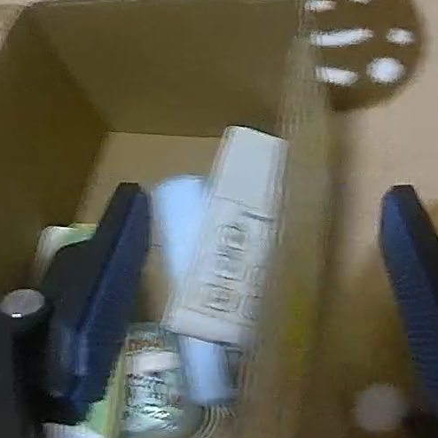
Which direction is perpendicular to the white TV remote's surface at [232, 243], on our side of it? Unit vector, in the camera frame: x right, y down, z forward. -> x=0.12, y=-0.50, z=-0.86
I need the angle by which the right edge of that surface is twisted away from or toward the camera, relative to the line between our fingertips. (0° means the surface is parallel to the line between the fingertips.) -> 11 deg away
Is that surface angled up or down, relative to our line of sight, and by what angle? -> 28 deg up
